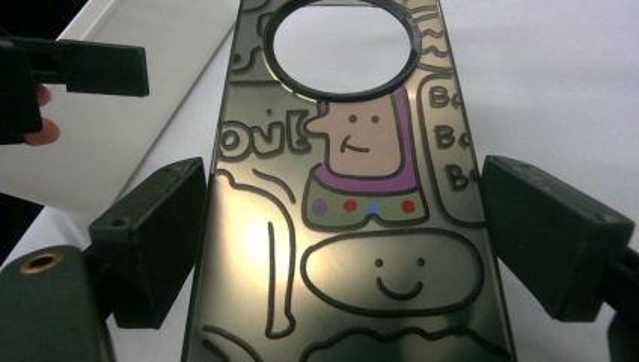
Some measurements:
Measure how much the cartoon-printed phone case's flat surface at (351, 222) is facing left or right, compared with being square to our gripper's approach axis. 4 degrees left
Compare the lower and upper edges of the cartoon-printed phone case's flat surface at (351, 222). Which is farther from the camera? The upper edge
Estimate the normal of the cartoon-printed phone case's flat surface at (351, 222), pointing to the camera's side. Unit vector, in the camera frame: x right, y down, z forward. x=-0.04, y=-0.41, z=-0.91
